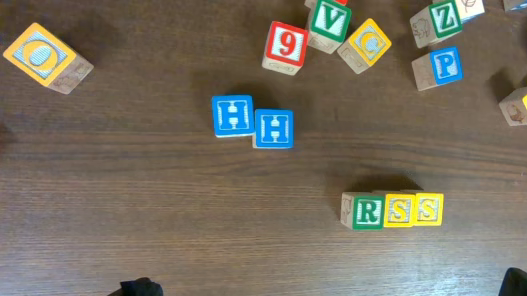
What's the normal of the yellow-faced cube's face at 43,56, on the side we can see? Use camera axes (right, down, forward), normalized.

x=0.09, y=-0.02, z=-1.00

